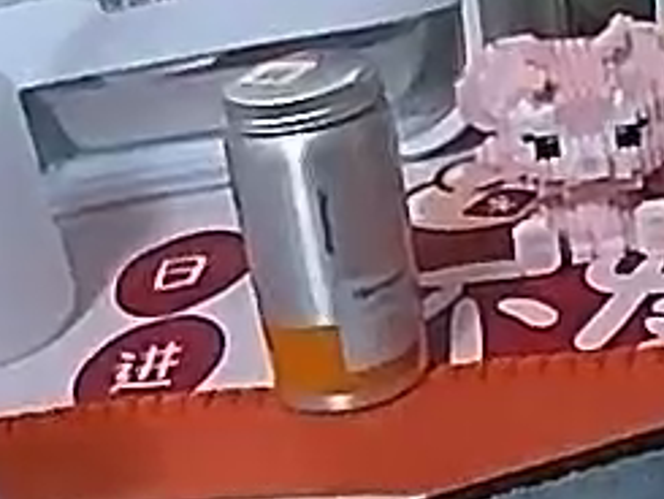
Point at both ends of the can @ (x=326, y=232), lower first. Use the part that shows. (x=356, y=410) and (x=299, y=56)
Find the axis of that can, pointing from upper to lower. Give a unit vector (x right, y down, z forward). (0.16, 0.92, 0.35)
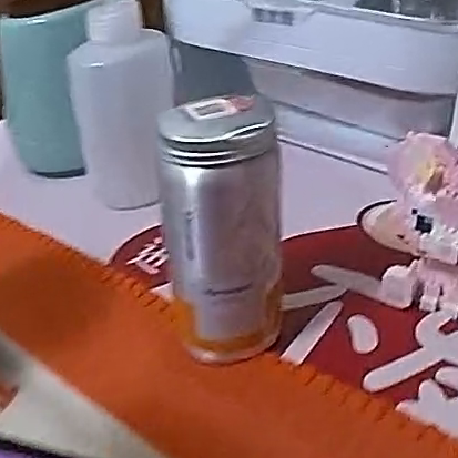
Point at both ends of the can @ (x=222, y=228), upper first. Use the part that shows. (x=224, y=96) and (x=227, y=361)
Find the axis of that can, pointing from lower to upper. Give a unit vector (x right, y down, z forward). (-0.03, -0.89, -0.45)
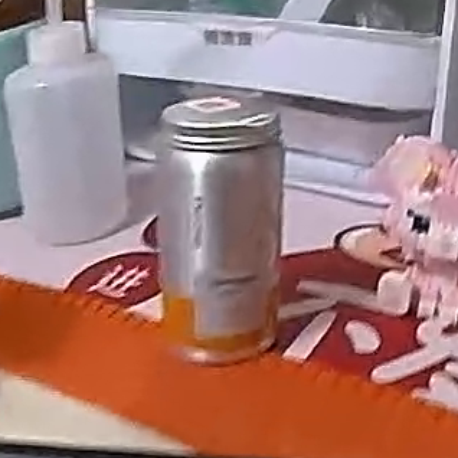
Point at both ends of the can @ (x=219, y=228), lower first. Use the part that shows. (x=217, y=362) and (x=224, y=95)
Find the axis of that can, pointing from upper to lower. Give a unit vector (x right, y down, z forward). (-0.01, 0.94, 0.34)
